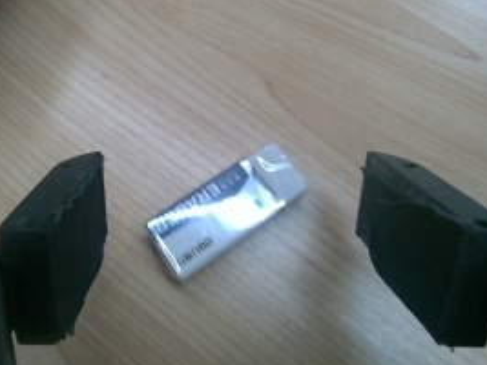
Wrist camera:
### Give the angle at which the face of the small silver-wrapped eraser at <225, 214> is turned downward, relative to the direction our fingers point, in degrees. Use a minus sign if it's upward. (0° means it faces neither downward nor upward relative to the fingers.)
-37

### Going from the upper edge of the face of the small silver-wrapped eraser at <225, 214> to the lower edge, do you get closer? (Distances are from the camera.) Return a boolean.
true

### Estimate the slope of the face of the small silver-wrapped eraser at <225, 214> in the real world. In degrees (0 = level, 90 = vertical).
2 deg

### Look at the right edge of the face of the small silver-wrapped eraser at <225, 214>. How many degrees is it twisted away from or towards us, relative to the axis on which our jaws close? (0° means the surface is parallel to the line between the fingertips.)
away from us by 1 deg

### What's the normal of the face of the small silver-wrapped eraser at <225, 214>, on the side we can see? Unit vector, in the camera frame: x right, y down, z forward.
[0.13, -0.28, -0.95]

